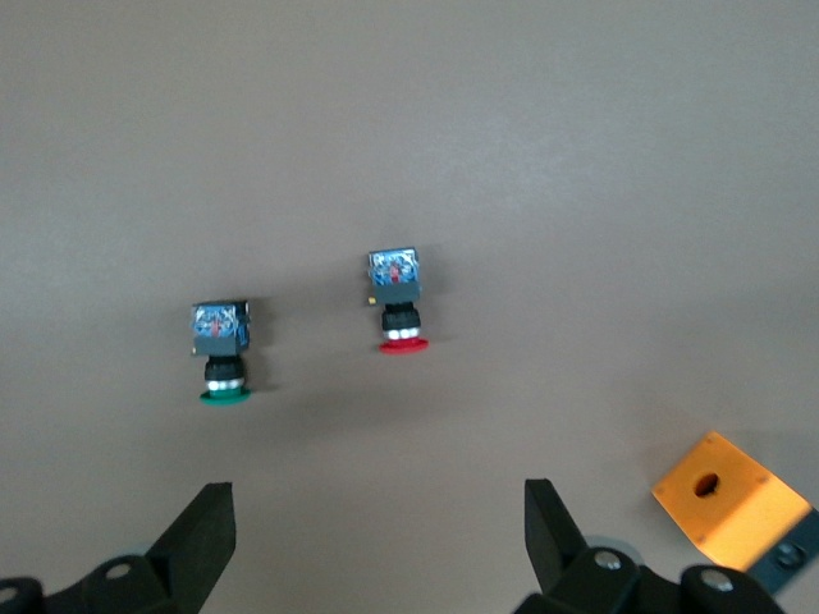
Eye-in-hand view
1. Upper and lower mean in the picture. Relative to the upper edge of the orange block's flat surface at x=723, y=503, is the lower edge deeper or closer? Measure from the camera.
Closer
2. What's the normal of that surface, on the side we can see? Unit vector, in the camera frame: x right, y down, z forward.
(-0.79, -0.61, -0.08)
